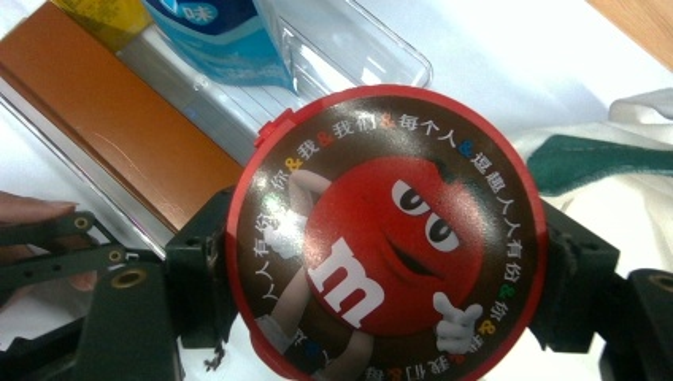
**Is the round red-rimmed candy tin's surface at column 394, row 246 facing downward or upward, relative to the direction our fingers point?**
up

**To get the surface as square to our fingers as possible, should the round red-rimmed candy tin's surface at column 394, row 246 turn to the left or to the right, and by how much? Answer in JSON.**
{"turn": "right", "degrees": 2}

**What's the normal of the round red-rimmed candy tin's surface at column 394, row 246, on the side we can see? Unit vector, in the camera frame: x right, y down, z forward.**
(-0.03, 0.04, -1.00)

